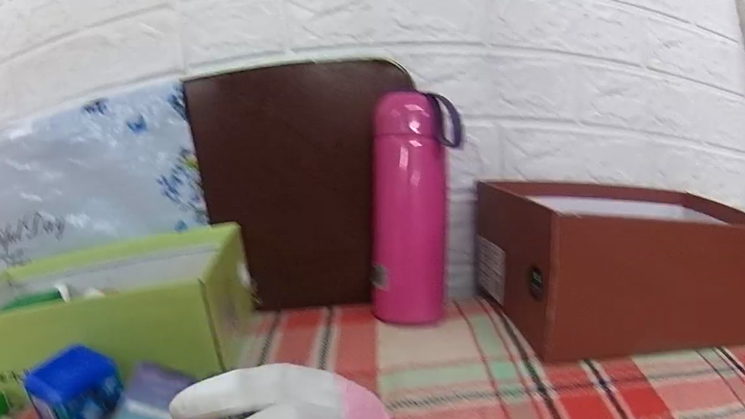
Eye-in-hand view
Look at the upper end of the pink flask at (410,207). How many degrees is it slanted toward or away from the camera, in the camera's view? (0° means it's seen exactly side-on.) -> 1 deg away from the camera.
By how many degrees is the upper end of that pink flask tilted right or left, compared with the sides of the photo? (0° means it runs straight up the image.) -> 2 deg right.
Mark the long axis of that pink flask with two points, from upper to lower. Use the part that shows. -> (412,91) and (402,324)
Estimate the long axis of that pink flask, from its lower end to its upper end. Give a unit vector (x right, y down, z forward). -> x=0.05, y=-1.00, z=0.00
